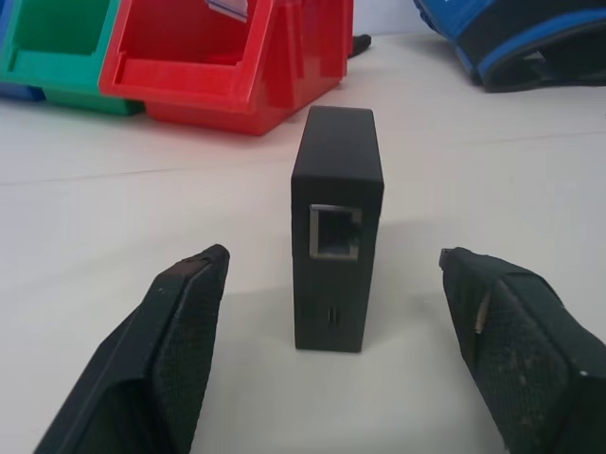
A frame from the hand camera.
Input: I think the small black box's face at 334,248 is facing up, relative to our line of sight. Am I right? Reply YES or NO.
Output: NO
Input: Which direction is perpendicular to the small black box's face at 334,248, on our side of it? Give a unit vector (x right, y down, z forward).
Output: [-0.12, 0.50, -0.86]
